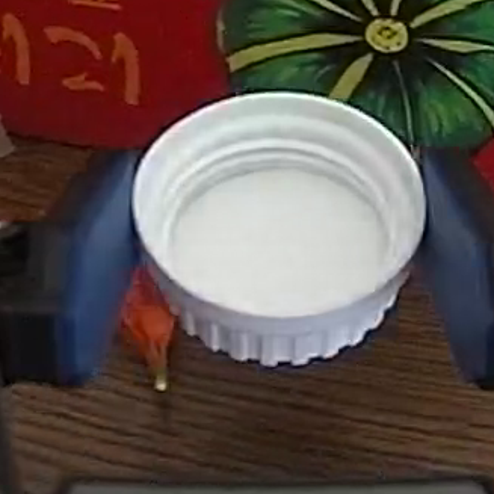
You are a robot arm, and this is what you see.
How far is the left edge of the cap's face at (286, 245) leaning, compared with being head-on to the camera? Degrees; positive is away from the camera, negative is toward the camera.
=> 5
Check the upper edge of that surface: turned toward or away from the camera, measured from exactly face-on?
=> away
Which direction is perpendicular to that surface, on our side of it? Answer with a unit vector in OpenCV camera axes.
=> [-0.10, -0.57, -0.82]
